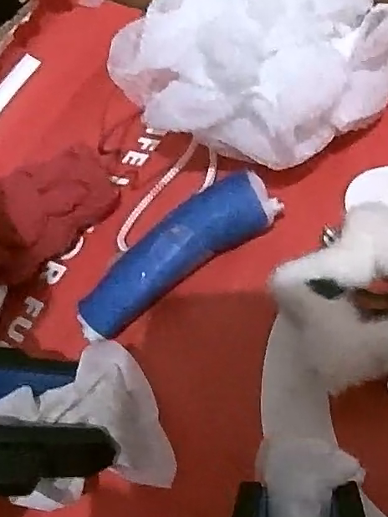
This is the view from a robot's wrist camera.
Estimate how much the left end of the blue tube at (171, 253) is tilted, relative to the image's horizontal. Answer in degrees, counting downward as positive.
39
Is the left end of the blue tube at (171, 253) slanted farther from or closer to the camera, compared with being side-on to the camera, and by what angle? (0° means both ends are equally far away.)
7° farther from the camera
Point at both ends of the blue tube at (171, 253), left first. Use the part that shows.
(83, 327) and (263, 183)
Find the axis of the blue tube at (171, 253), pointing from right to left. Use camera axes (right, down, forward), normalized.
x=-0.78, y=0.62, z=0.09
